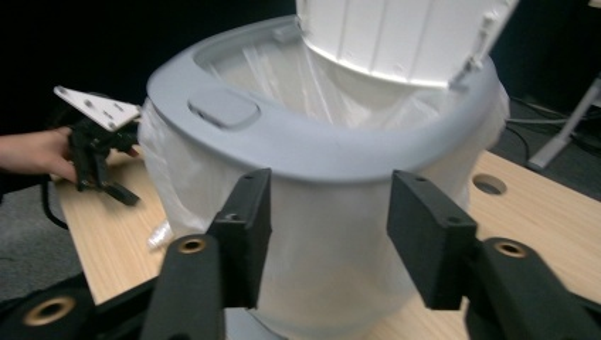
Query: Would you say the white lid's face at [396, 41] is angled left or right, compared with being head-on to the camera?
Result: Left
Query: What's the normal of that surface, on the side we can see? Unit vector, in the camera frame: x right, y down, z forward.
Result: x=-0.64, y=0.40, z=-0.66
